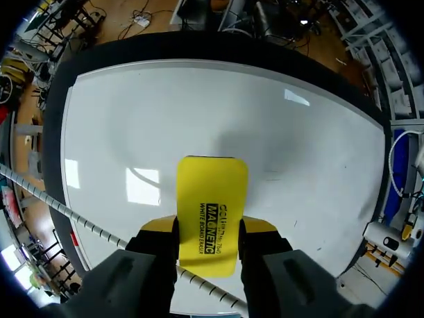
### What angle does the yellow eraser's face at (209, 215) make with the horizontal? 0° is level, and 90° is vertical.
3 degrees

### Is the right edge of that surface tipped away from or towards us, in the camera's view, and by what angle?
away by 3 degrees

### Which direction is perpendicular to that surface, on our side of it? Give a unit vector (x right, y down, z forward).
[0.06, 0.03, -1.00]

